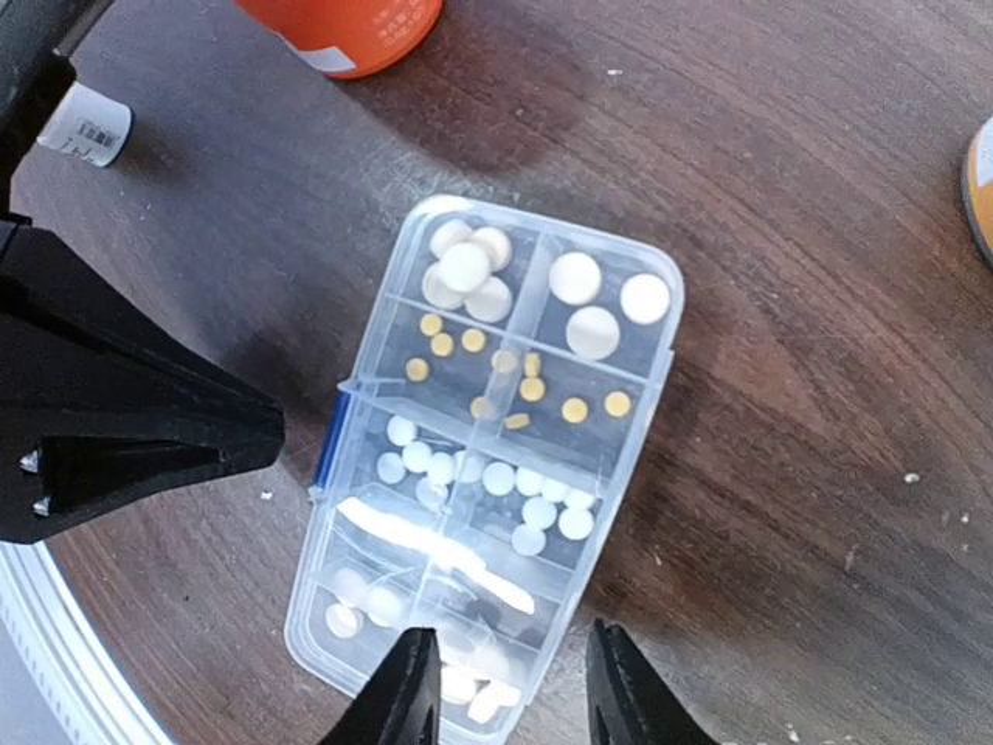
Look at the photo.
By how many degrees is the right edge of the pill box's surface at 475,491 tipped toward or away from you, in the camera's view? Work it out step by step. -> Normal (right, down, forward): [-0.29, -0.15, -0.95]
Result: 19° toward.
